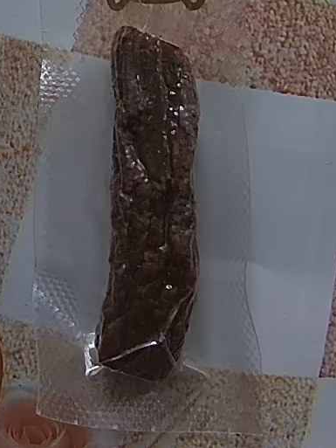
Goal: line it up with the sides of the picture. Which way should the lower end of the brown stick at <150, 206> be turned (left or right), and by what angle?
Turn it 3 degrees right

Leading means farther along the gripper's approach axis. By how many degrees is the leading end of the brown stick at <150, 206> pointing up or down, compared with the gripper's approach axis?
39 degrees up

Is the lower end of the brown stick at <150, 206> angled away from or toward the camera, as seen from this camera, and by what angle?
5 degrees toward

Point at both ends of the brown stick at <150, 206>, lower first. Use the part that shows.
<142, 380> and <160, 28>

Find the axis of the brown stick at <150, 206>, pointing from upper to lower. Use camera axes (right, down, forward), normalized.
[-0.04, 1.00, -0.04]

